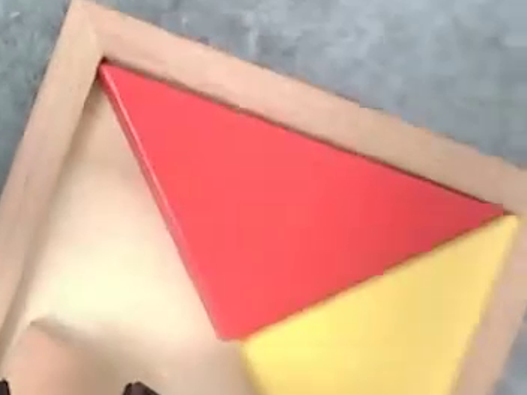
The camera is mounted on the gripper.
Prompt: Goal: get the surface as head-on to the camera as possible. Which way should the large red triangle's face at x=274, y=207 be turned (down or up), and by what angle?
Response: turn it down by 4°

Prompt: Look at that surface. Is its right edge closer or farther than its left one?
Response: farther

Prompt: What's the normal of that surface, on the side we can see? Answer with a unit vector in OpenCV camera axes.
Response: x=0.32, y=-0.08, z=-0.94

